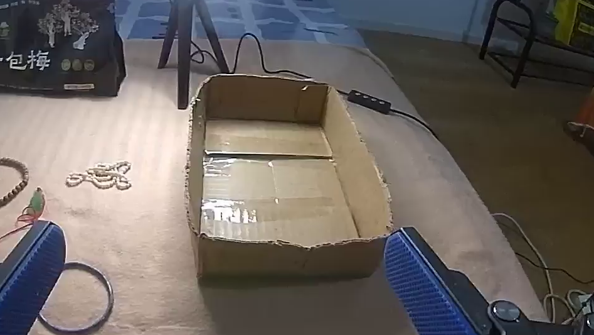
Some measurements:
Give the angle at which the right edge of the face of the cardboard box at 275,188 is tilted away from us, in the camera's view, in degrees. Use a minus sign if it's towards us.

11

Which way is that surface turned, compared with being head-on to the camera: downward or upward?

up

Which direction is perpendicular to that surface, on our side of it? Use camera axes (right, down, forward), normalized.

x=0.16, y=-0.75, z=-0.64

